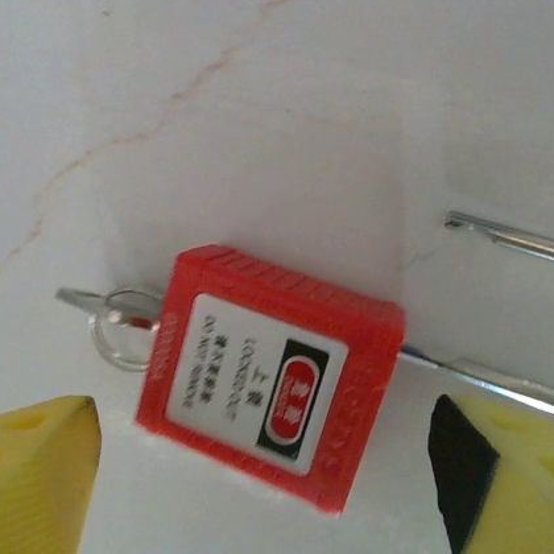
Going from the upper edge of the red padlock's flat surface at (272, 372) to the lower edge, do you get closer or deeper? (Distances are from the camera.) Deeper.
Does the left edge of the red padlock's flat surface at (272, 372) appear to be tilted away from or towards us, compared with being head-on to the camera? Away from us.
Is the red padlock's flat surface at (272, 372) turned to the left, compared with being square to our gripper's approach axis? Yes.
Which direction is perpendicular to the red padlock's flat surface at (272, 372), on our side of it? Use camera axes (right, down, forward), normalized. x=-0.24, y=0.15, z=-0.96
